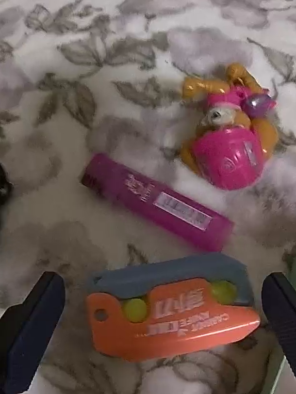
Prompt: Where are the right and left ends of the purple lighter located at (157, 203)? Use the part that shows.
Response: (227, 240) and (86, 166)

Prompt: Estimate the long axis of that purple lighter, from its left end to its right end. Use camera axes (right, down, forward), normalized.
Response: (0.86, 0.45, -0.23)

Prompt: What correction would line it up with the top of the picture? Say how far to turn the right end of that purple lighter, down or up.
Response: Turn it up by 28 degrees.

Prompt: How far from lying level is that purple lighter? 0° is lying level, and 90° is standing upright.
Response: 0 degrees.

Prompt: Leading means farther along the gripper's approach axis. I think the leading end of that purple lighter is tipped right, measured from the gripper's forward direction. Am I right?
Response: No.

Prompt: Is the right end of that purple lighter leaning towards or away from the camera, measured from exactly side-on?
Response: Towards the camera.

